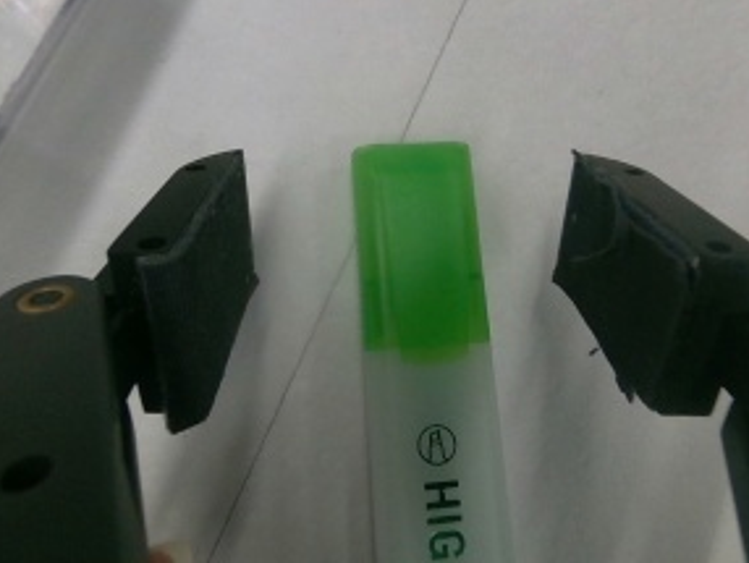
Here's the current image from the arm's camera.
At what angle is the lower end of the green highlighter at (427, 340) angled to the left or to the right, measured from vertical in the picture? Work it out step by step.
Ends: lower (443, 562); upper (412, 142)
Result: right by 4 degrees
